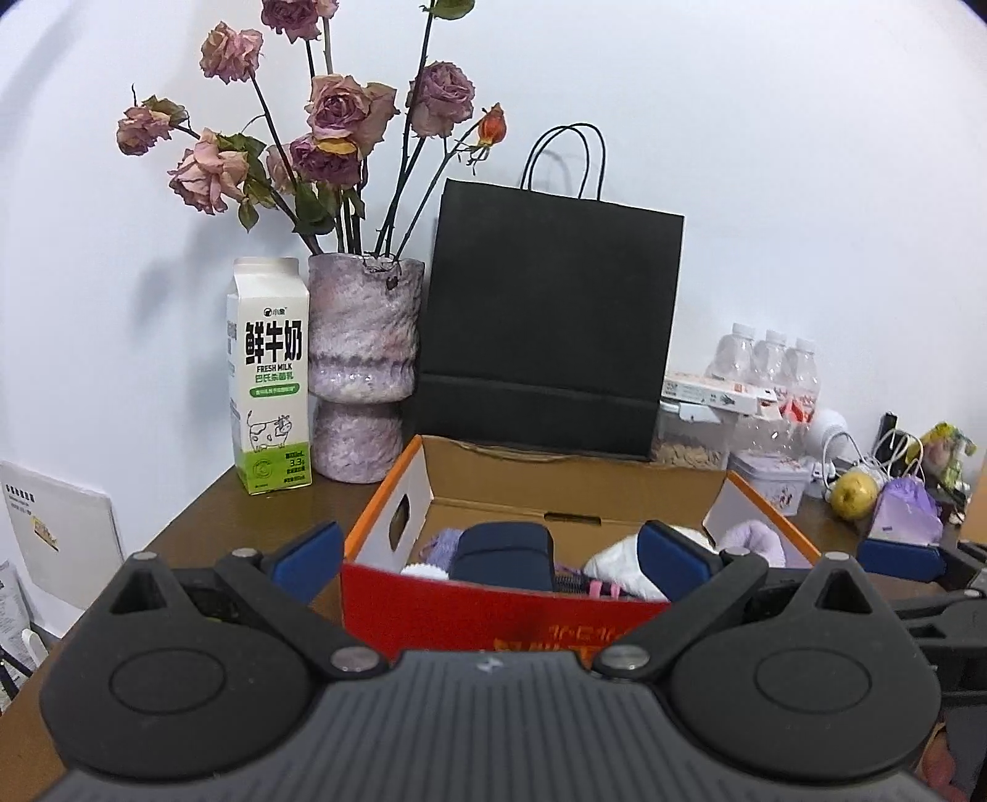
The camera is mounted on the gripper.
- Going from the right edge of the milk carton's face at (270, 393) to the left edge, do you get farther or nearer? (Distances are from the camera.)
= nearer
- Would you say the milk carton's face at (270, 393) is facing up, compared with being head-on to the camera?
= no
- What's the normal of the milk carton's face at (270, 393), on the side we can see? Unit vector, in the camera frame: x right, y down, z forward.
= [0.65, 0.24, -0.72]
